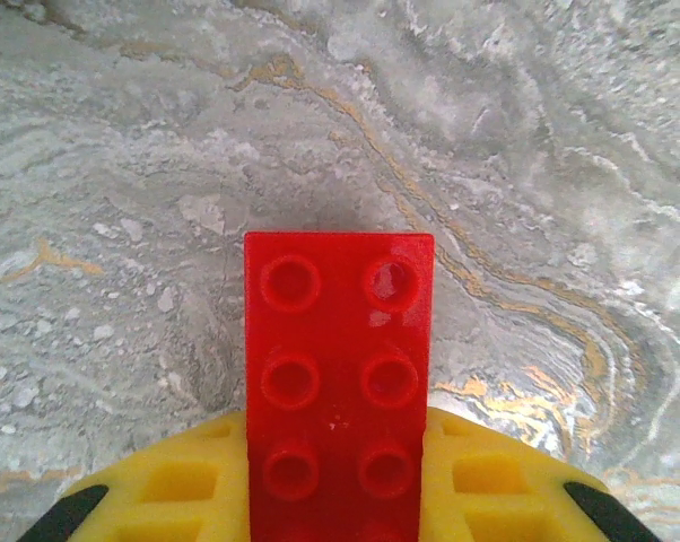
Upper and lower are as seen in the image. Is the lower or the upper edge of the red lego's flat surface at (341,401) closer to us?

The upper edge.

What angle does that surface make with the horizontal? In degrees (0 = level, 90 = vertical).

4°.

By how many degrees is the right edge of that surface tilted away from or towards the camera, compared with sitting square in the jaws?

Away from the camera by 2°.

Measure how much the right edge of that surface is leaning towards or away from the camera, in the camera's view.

Away from the camera by 4°.

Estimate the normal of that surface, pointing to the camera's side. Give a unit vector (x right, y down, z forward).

(0.06, 0.11, -0.99)

